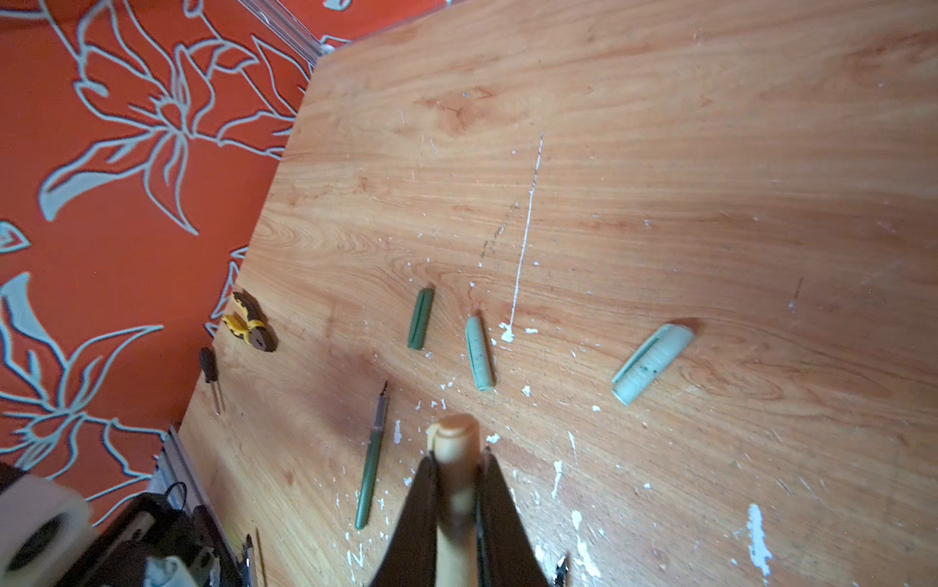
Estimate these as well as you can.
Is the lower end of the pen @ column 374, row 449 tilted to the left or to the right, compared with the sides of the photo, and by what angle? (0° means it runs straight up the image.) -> 10° left
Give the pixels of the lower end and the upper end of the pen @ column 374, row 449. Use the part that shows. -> column 359, row 529 and column 386, row 381
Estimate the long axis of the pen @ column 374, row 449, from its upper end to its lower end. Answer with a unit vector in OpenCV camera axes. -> (-0.14, 0.96, -0.22)
